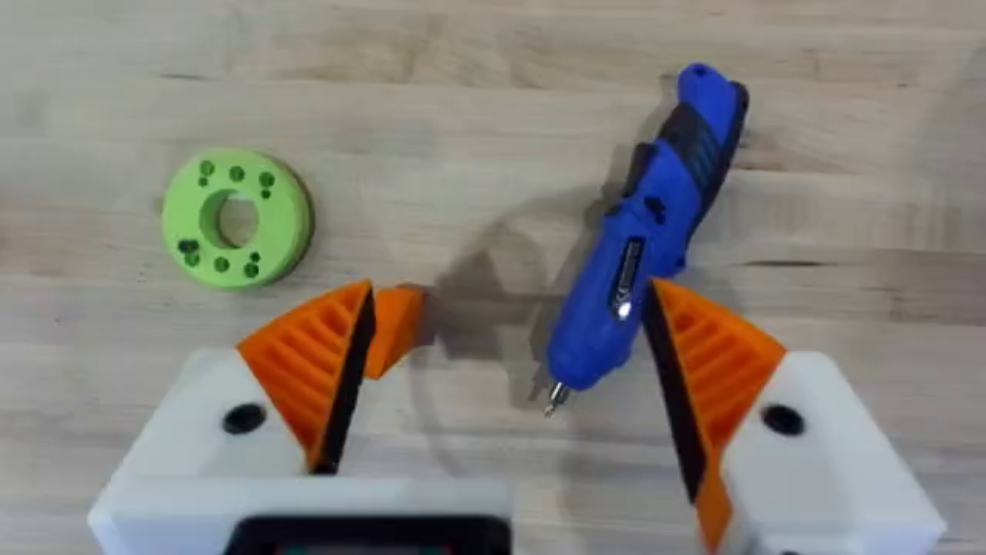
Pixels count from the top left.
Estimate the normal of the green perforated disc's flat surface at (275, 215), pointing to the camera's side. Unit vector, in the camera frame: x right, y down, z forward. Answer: (-0.04, 0.05, -1.00)
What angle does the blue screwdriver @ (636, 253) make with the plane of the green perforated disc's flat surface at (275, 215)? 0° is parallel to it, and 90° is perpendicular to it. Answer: 3°
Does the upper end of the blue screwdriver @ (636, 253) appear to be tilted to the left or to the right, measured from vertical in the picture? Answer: to the right
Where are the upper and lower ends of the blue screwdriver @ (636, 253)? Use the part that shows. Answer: (733, 76) and (546, 415)
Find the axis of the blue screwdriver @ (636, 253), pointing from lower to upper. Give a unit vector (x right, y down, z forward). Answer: (0.48, -0.88, -0.01)
